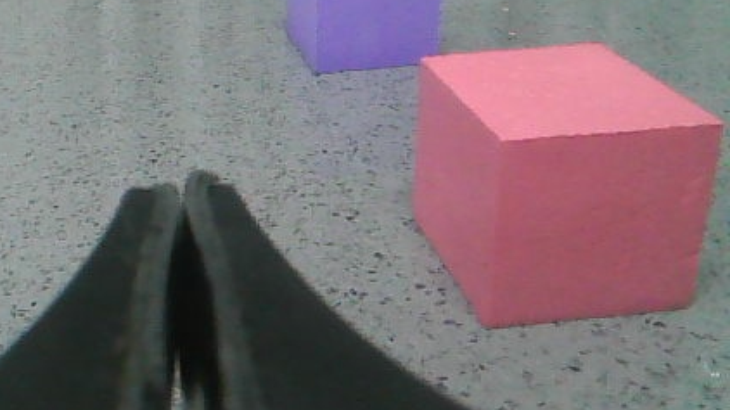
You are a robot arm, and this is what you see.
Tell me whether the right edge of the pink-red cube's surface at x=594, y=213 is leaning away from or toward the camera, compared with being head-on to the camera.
Away.

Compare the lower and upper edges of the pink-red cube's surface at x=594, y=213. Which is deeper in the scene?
Lower.

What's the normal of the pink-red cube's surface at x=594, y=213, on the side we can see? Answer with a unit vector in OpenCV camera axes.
[0.24, 0.51, -0.82]

